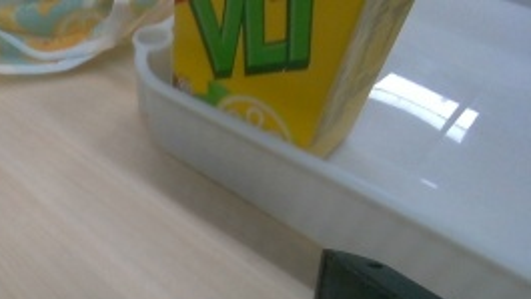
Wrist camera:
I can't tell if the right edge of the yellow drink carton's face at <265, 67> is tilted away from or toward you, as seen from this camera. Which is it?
toward me
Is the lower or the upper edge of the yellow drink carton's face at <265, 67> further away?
the lower edge
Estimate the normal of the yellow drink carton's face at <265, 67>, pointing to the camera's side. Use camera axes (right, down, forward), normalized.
[-0.48, 0.52, -0.70]
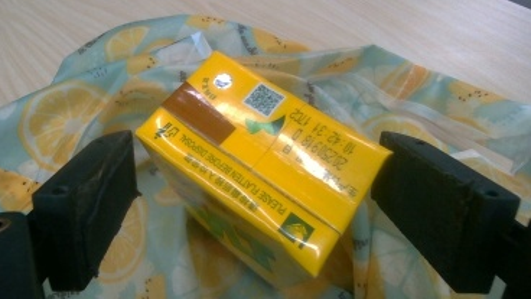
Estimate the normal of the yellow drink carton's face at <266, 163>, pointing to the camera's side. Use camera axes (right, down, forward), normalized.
[0.05, -0.40, -0.92]
